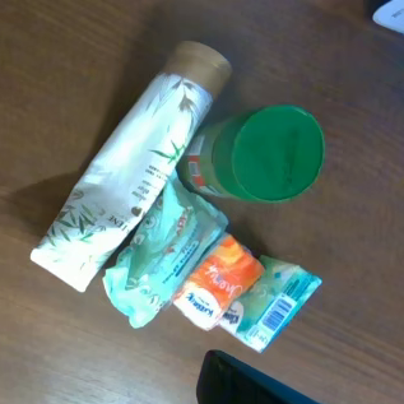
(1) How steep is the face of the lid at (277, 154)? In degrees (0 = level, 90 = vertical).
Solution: 0 degrees
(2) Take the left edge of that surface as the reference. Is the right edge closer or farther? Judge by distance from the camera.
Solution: farther
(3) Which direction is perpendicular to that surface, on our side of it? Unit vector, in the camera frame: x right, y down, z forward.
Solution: (0.47, 0.09, -0.88)
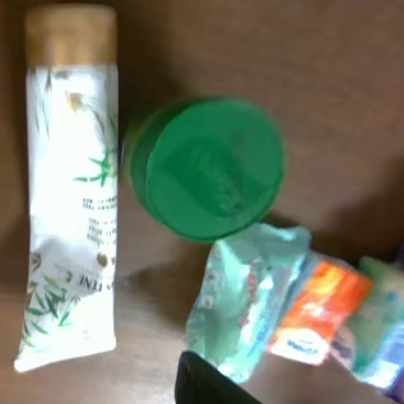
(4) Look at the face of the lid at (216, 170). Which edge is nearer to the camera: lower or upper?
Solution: the upper edge
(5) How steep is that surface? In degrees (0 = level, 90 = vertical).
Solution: 0 degrees
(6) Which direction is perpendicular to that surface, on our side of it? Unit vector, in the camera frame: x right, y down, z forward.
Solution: (0.39, 0.25, -0.89)
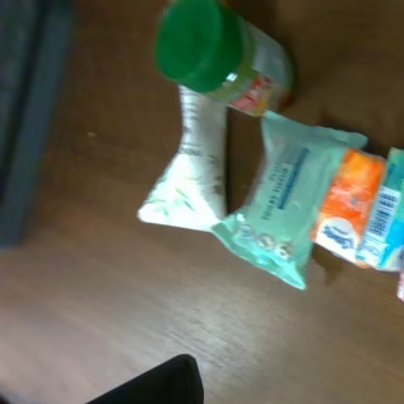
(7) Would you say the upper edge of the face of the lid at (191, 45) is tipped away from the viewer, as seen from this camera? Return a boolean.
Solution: true
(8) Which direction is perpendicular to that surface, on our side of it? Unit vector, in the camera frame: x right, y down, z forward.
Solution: (-0.76, -0.13, -0.64)
